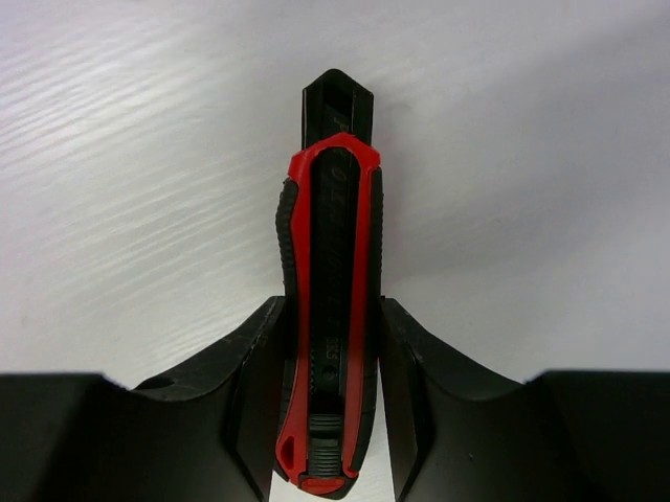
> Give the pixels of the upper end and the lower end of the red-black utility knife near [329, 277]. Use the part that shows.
[334, 70] and [324, 498]
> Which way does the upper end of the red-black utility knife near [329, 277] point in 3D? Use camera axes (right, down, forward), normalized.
(0.03, -0.97, -0.26)
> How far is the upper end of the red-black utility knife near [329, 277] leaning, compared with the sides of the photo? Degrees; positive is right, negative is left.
1
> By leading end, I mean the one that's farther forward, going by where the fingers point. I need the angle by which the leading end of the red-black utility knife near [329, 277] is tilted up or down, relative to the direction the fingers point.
56° up
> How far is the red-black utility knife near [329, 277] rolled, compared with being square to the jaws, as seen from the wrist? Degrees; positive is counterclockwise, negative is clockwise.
-2
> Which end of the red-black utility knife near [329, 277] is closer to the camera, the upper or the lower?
upper
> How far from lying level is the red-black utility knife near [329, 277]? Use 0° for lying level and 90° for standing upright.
4°
